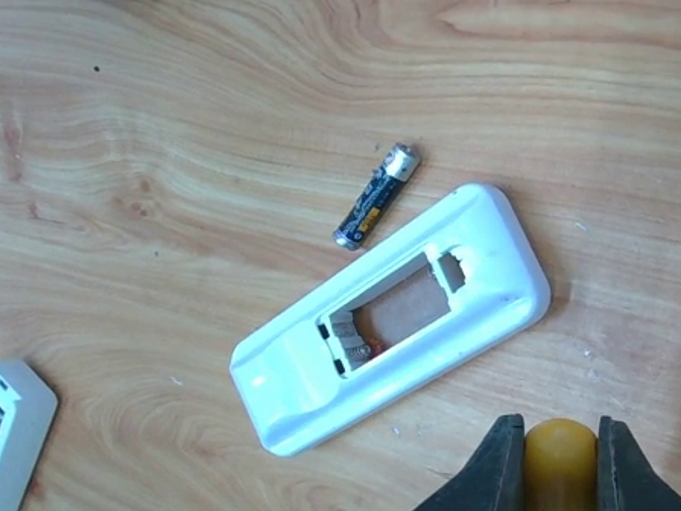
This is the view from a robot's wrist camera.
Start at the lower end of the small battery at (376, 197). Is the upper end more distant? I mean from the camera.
Nope
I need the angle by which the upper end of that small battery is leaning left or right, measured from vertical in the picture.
Right by 35°
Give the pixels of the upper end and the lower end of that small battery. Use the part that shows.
(411, 148) and (342, 247)
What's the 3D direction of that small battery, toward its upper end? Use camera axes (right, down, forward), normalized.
x=0.51, y=-0.75, z=-0.43
